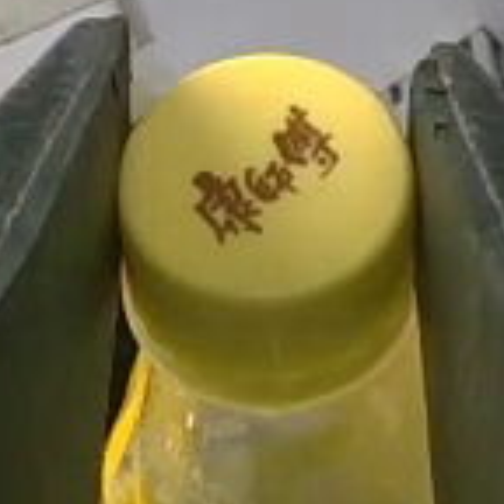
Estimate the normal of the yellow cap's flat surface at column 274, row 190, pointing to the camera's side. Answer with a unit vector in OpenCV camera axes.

(0.03, -0.44, -0.90)

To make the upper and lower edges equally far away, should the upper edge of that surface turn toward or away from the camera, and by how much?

Turn it 29° toward the camera.

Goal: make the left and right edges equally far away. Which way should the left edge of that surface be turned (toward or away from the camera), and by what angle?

Turn it 3° away from the camera.

